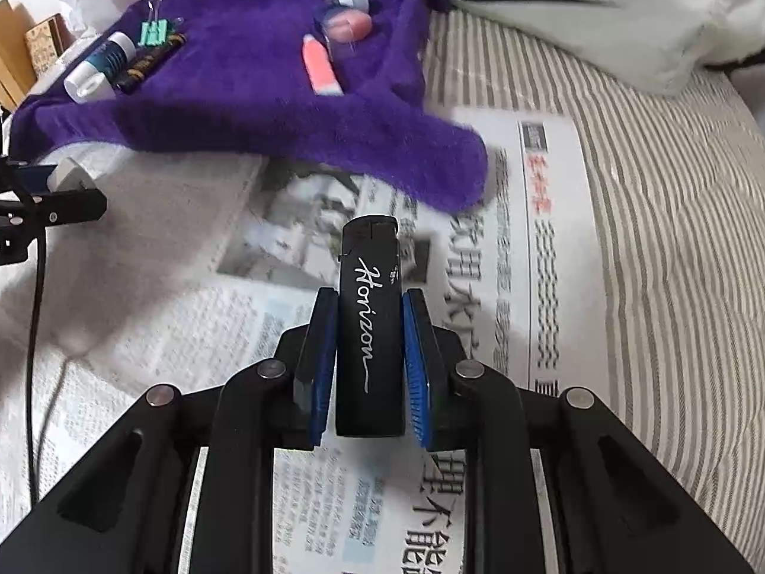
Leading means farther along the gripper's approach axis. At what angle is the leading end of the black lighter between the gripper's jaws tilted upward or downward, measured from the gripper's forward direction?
Upward by 37°.
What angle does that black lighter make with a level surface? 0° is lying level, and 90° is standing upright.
2°.
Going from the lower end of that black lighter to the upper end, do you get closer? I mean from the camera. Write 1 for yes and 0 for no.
0
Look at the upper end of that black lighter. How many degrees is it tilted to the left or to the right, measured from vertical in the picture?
0°.
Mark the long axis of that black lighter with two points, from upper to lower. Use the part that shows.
column 367, row 216 and column 369, row 437
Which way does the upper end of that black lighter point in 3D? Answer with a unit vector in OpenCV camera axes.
x=-0.03, y=-0.90, z=0.43
